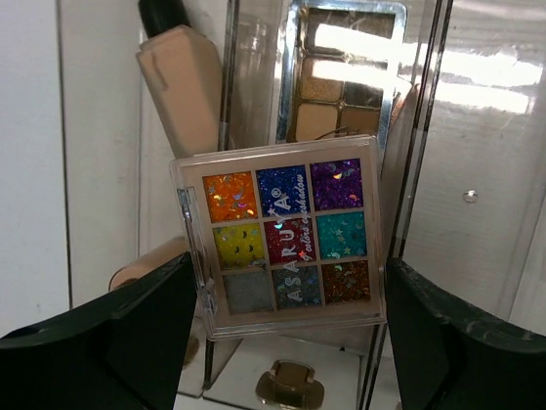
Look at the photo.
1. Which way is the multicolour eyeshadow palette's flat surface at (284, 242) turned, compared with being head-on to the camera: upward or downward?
down
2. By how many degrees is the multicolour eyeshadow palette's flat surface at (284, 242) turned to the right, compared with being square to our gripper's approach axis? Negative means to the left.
1
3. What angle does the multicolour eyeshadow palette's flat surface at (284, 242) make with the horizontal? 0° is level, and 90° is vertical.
11°
